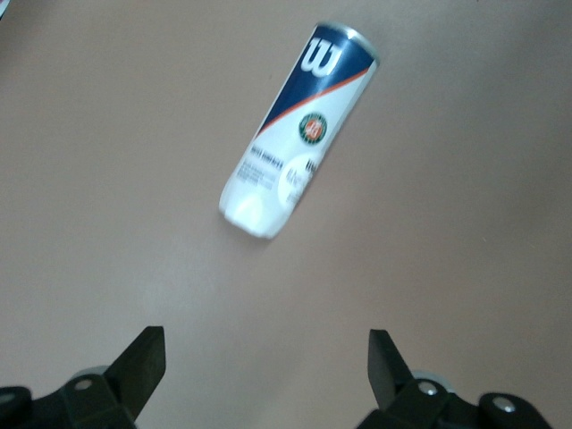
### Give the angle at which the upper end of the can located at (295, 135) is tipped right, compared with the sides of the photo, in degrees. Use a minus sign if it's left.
28

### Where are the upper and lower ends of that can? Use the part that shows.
(353, 29) and (244, 230)

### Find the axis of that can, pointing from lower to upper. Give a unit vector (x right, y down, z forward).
[0.48, -0.87, -0.14]

